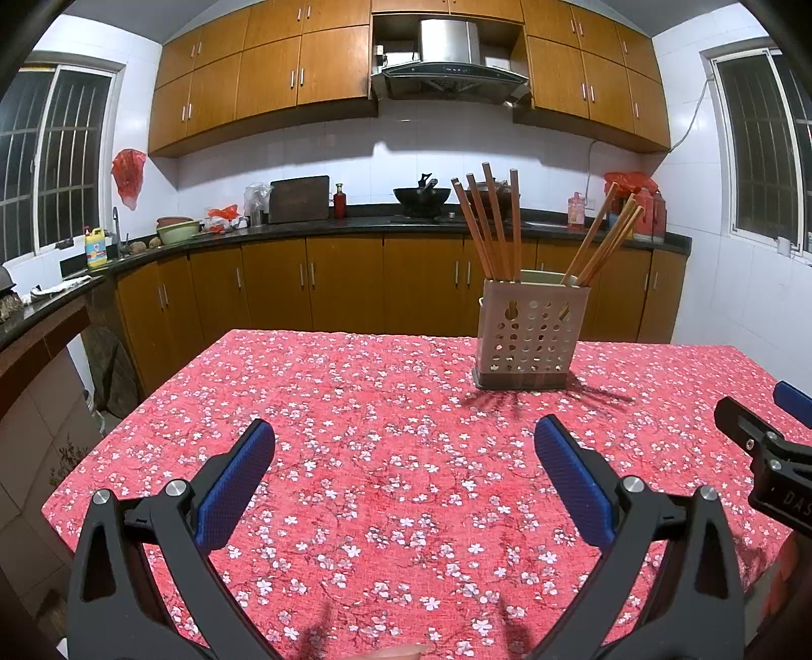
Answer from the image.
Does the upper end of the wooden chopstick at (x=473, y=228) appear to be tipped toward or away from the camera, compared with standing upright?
Toward.
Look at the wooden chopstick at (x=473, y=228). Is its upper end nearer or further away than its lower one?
Nearer.
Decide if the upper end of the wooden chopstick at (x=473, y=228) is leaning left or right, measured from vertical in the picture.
Left.
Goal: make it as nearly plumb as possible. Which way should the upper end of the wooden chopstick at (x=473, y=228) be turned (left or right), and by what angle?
Turn it right by 21 degrees.
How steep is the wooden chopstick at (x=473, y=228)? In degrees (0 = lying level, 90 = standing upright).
61 degrees.
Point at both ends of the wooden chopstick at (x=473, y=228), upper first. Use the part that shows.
(x=454, y=178) and (x=490, y=279)
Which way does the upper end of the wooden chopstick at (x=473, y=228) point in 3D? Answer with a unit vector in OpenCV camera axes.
[-0.40, -0.72, -0.57]
